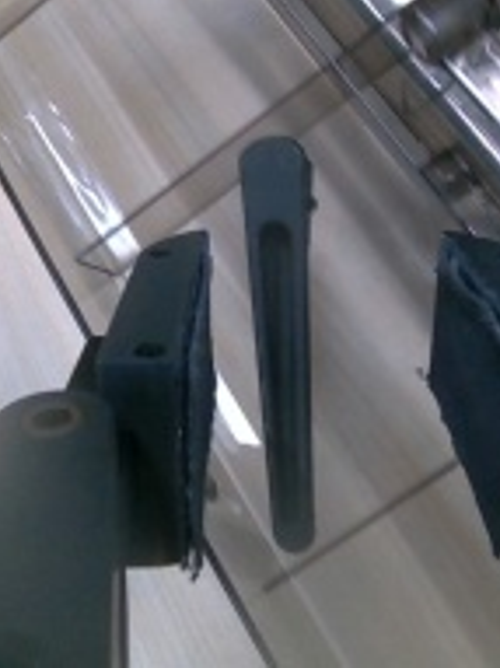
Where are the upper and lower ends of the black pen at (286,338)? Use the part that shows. (272,137) and (300,550)
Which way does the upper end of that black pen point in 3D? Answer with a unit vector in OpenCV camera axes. x=-0.07, y=-0.99, z=-0.10
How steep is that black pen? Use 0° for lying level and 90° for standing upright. 15 deg
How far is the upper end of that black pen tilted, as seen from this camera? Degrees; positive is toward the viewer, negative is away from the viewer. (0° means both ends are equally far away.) 7
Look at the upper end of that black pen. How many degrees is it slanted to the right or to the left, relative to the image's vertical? 4 deg left
